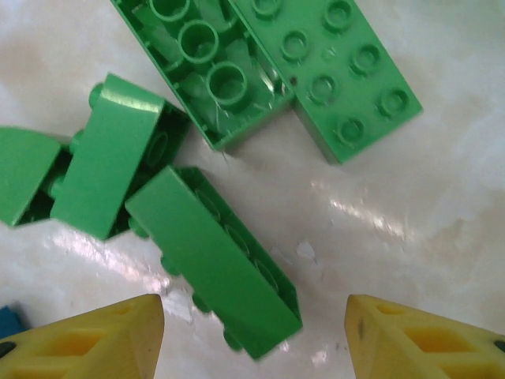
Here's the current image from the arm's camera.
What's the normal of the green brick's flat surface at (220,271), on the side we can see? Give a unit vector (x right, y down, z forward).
x=-0.01, y=0.07, z=-1.00

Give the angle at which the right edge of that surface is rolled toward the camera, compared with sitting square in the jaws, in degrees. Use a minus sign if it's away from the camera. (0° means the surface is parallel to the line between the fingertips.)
1

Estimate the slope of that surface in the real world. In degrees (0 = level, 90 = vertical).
3 degrees.

